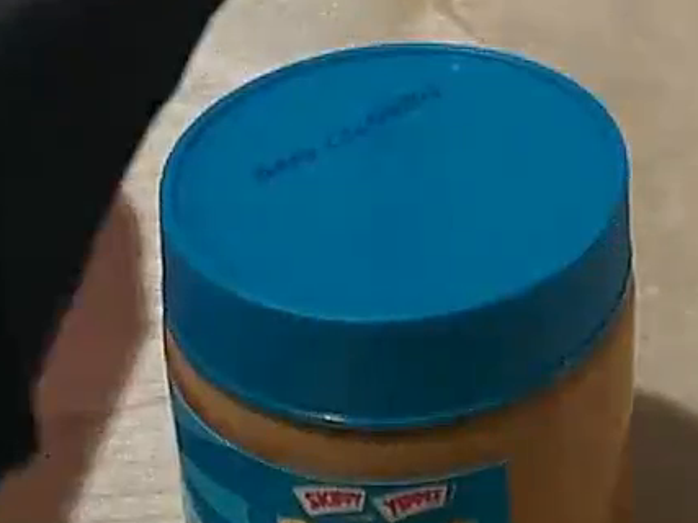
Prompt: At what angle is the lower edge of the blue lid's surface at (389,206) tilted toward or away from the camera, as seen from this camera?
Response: 52 deg toward

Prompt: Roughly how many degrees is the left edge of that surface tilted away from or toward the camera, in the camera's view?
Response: 4 deg away

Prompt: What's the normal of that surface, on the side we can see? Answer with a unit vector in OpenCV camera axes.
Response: (-0.05, -0.77, -0.64)

